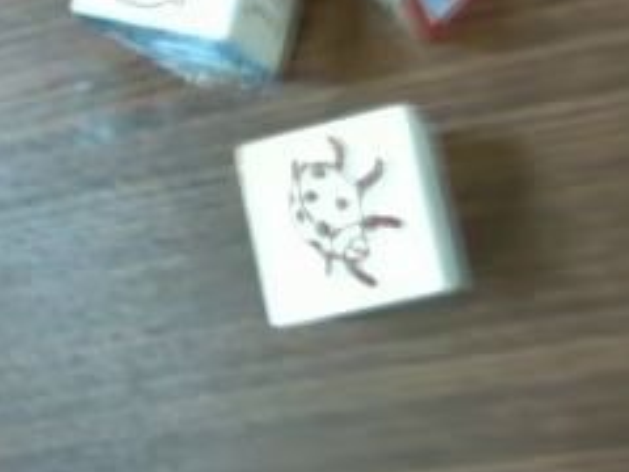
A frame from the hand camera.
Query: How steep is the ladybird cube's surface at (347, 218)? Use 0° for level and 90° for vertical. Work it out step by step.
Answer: Normal (right, down, forward): [-0.25, -0.01, -0.97]
Up: [-0.24, -0.03, -0.97]
Result: 2 degrees
